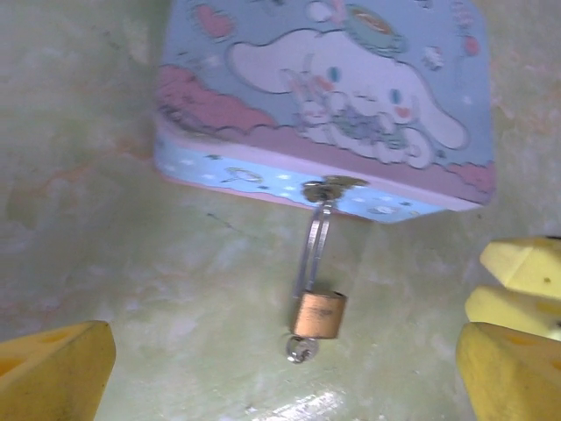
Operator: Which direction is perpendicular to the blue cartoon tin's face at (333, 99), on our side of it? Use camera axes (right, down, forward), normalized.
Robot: x=0.38, y=-0.19, z=-0.91
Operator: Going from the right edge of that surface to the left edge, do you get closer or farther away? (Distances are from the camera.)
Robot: Closer.
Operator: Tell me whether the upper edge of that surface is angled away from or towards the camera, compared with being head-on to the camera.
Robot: Away.
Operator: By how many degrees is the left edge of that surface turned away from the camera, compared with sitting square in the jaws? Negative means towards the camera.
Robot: -23
